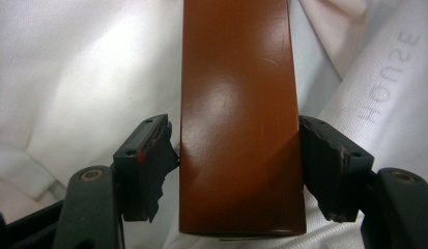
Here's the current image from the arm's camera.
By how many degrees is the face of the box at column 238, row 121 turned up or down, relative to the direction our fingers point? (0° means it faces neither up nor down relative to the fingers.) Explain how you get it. Normal (right, down, forward): x=-0.03, y=-0.17, z=-0.98
Fingers: x=-0.01, y=-0.30, z=0.95
Result: 27° up
